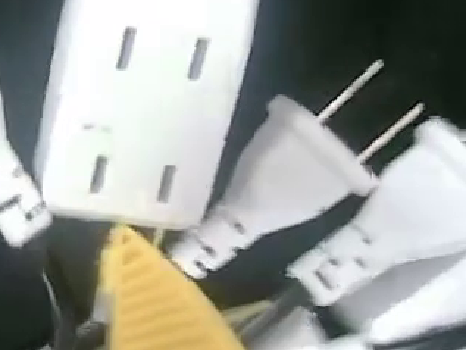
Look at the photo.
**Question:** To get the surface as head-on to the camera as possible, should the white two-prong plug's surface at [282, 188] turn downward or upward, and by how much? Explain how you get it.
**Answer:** Normal (right, down, forward): (-0.07, 0.36, -0.93)
Result: Turn it up by 22°

